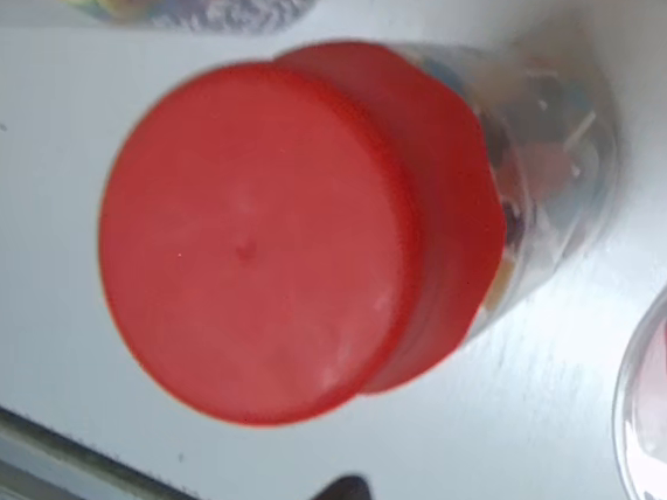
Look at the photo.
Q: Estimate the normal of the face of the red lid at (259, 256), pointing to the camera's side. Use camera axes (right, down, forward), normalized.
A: [-0.54, 0.16, -0.83]
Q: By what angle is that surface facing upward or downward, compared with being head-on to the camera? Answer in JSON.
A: {"direction": "down", "degrees": 12}
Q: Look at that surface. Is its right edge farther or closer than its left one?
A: closer
